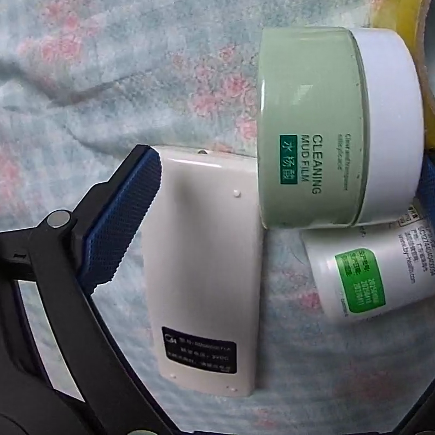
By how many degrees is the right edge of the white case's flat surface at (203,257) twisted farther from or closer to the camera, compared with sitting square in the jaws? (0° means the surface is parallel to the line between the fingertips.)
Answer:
2 deg closer
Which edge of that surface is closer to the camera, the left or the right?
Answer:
Right
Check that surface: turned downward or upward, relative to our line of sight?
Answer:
Down
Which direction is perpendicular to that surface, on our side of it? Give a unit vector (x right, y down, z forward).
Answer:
(-0.23, 0.37, -0.90)
